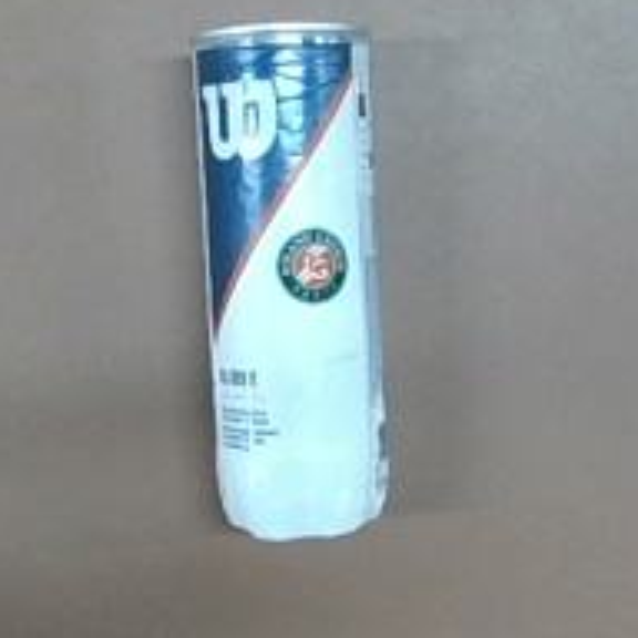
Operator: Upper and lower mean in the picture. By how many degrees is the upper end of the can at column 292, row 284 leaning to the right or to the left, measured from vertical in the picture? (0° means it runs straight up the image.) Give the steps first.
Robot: Ends: upper column 283, row 23; lower column 301, row 538
Result: 2° to the left
